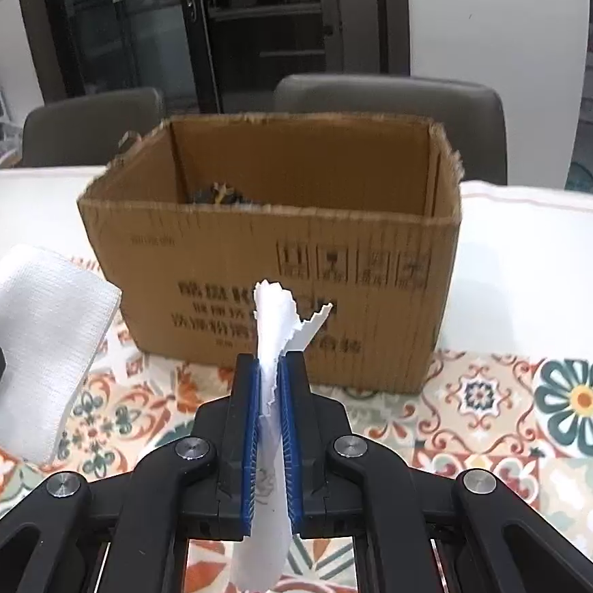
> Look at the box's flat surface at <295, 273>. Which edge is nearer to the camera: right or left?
right
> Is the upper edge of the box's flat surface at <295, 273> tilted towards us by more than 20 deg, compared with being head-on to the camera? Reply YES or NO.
YES
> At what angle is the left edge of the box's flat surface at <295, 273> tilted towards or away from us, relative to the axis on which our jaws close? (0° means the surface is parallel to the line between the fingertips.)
away by 16 deg
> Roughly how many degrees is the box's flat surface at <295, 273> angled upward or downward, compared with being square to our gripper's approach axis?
down by 25 deg
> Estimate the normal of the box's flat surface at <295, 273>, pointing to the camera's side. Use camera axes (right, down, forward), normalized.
[-0.23, 0.69, -0.69]
